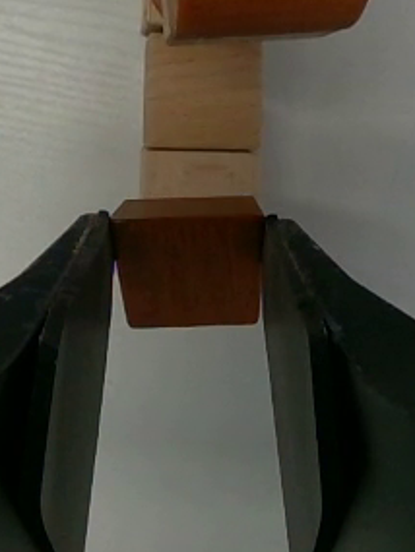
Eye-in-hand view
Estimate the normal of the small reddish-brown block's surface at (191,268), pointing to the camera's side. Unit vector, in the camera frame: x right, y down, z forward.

x=0.02, y=0.60, z=-0.80

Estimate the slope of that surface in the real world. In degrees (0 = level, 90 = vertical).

26 degrees

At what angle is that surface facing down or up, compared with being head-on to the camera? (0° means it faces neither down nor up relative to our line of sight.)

36 degrees down

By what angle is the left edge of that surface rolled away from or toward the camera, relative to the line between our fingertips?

1 degree toward the camera

